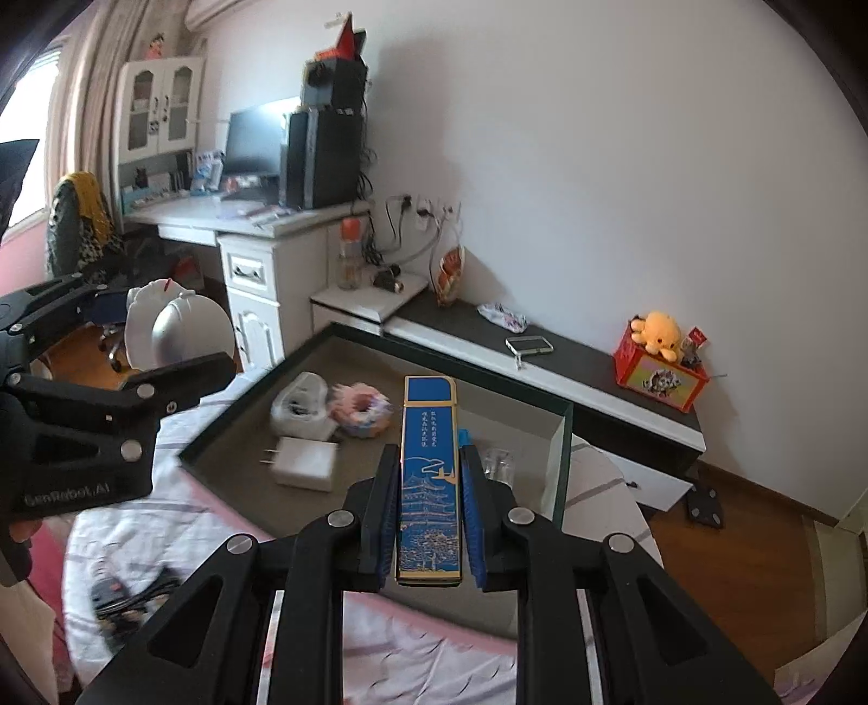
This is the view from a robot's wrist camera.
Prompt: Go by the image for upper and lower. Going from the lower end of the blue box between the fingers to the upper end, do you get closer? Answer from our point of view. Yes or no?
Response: No.

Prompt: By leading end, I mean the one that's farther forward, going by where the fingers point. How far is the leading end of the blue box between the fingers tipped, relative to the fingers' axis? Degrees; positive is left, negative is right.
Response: 0

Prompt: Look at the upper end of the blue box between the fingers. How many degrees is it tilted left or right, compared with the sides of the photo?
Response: 0 degrees.

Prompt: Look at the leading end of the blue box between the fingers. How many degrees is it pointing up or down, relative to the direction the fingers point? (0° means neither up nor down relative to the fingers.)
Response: 29 degrees up.

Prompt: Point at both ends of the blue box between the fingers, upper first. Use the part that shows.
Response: <428, 375> and <430, 586>

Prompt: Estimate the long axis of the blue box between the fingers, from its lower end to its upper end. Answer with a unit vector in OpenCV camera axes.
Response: (-0.02, -0.65, 0.76)

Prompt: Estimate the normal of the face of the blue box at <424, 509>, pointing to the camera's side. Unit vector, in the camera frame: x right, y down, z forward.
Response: (0.02, -0.76, -0.65)

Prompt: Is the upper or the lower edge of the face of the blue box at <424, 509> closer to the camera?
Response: Lower.

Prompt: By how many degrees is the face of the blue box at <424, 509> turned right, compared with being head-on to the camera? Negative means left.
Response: 0

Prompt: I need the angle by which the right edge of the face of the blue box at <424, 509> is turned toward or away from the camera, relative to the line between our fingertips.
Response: 0 degrees.

